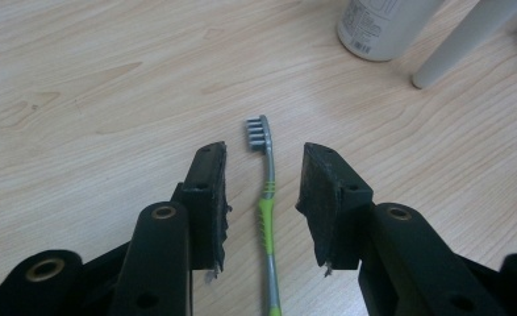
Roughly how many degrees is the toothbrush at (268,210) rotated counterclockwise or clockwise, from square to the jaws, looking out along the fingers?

0°.

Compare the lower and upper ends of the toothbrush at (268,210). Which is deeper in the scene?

The upper end.

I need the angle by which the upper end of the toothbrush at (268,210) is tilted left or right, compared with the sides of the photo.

Left by 3°.

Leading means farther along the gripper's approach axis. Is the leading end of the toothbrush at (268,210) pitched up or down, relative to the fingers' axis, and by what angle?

Up by 47°.

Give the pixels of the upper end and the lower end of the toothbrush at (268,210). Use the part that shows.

(263,116) and (272,315)

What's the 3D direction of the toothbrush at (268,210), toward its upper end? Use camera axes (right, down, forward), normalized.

x=-0.03, y=-0.90, z=0.43

